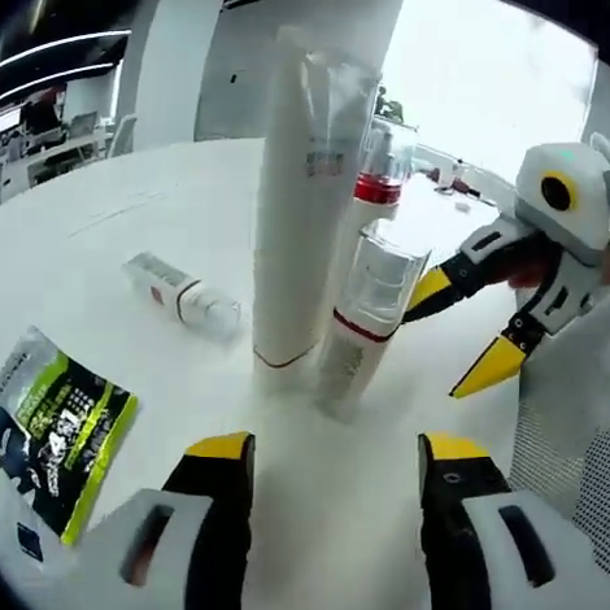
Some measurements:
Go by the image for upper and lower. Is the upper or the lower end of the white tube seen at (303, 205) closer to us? Upper
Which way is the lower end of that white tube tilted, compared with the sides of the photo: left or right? Left
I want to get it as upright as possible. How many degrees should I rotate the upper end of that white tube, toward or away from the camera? Turn it 1 degree toward the camera
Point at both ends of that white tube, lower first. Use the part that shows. (280, 383) and (341, 34)
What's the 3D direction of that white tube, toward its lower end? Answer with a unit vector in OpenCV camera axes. [-0.13, 0.76, 0.63]
